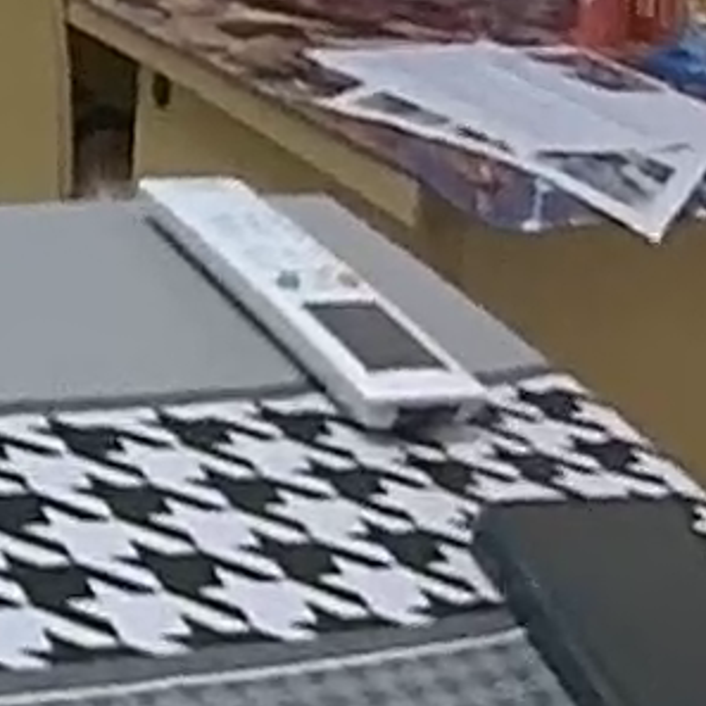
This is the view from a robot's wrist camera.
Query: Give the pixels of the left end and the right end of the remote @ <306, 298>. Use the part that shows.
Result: <149, 168> and <455, 435>
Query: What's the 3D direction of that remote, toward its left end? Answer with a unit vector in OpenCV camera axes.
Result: [-0.52, -0.43, 0.74]
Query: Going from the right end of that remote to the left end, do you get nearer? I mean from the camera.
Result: No
